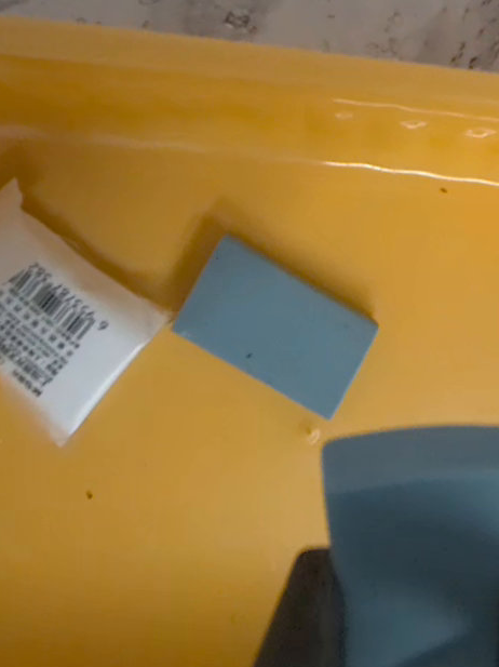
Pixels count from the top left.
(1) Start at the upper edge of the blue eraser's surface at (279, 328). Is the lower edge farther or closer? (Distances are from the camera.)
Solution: Farther.
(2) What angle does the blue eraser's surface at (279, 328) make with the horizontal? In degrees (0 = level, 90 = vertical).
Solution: 2 degrees.
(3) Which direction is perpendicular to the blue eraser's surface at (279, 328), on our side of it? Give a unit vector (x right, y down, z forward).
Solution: x=-0.06, y=0.20, z=-0.98
